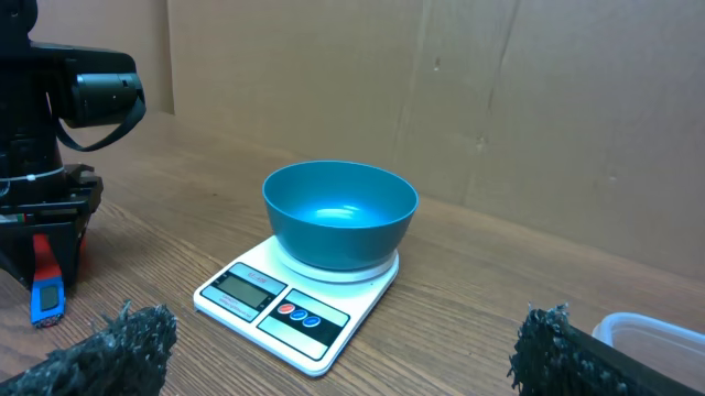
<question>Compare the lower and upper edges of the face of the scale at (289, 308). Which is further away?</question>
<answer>Upper</answer>
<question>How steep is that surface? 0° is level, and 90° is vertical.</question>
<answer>7°</answer>
